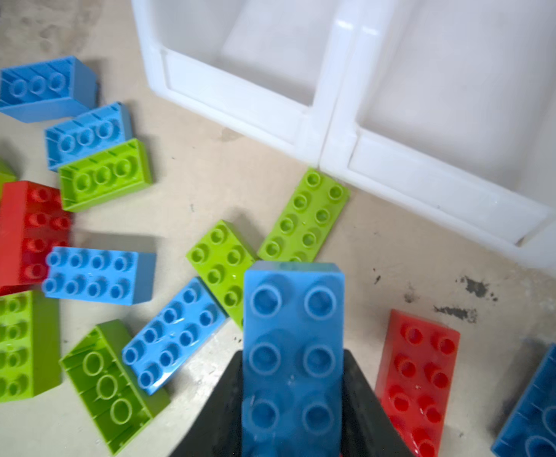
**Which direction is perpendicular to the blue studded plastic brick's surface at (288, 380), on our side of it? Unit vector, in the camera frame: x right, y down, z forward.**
x=-0.05, y=-0.06, z=-1.00

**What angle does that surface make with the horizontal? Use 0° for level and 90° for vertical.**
9°.

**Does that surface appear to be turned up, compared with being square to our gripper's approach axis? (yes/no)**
Yes.

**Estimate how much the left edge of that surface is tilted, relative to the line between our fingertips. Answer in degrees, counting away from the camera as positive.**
0

